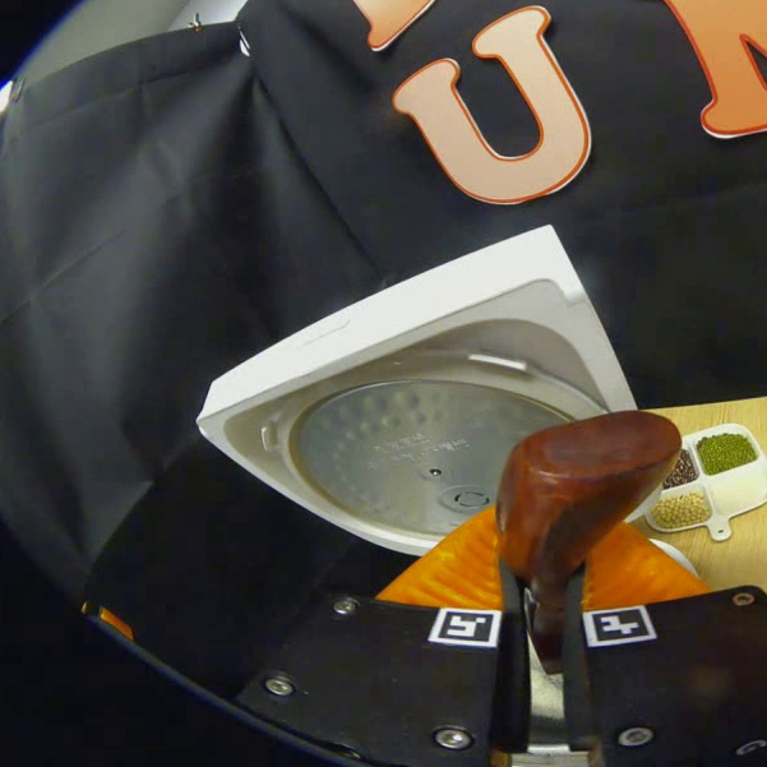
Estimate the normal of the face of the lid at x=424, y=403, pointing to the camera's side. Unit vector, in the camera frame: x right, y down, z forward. x=-0.22, y=0.66, z=-0.72
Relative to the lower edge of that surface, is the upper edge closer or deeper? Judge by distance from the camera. Closer.
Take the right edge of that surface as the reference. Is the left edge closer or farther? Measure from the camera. Farther.
